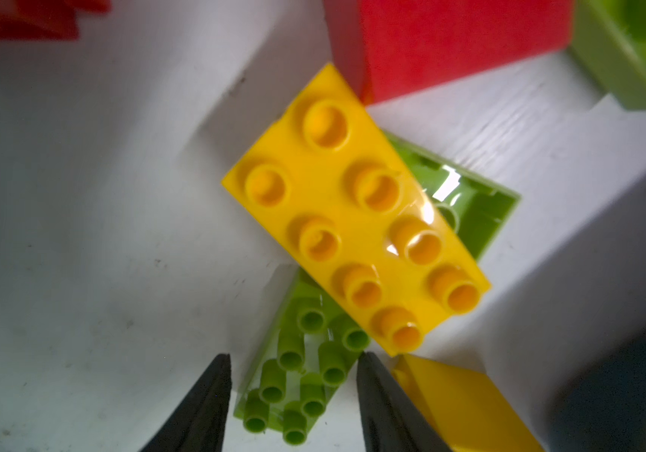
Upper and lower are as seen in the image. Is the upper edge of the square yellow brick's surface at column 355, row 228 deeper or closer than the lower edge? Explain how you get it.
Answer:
Normal (right, down, forward): x=0.09, y=0.35, z=-0.93
Result: closer
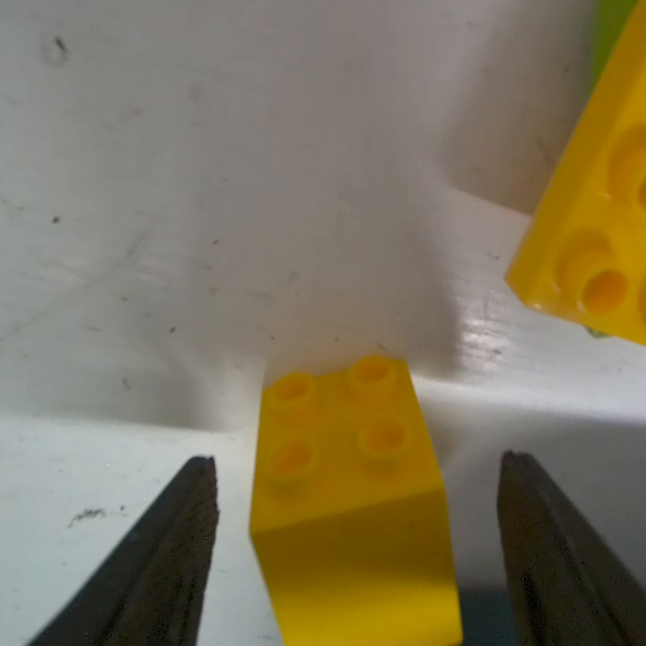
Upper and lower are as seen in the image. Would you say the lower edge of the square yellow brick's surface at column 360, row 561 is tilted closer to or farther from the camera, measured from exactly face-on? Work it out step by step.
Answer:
Normal (right, down, forward): x=0.03, y=0.54, z=-0.84
Result: farther
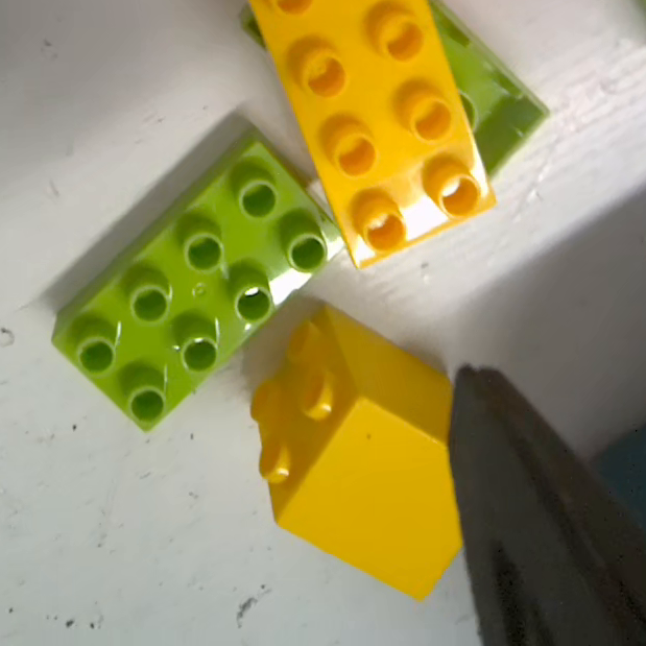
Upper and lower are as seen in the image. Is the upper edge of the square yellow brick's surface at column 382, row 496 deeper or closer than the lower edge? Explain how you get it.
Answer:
Normal (right, down, forward): x=0.19, y=0.52, z=-0.83
Result: closer
